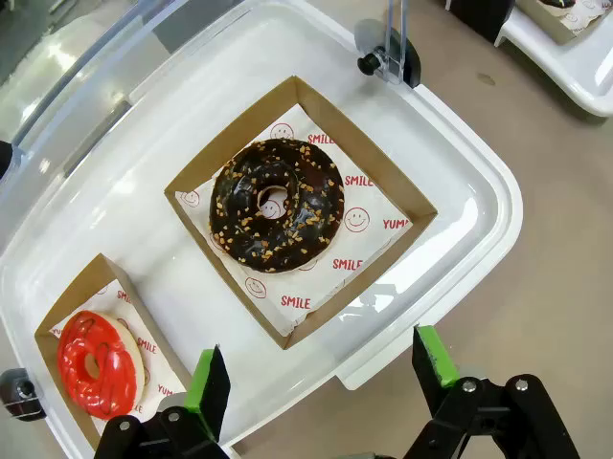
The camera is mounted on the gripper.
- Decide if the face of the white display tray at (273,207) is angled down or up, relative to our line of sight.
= up
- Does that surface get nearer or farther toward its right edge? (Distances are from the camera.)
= nearer
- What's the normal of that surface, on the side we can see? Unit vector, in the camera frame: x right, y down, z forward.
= [-0.16, -0.17, -0.97]
